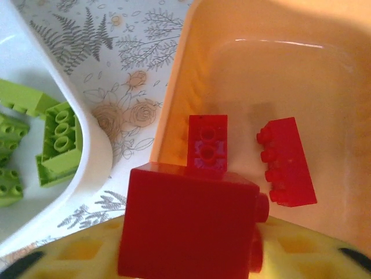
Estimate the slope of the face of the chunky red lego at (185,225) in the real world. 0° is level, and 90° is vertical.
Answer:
14°
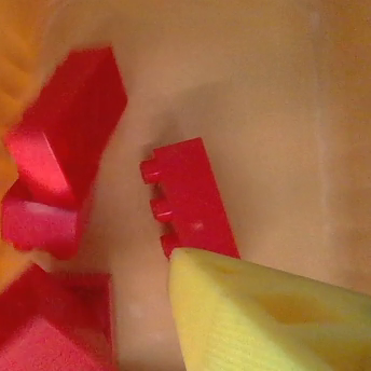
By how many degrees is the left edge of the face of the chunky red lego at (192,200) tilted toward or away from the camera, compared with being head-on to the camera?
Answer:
6° toward the camera
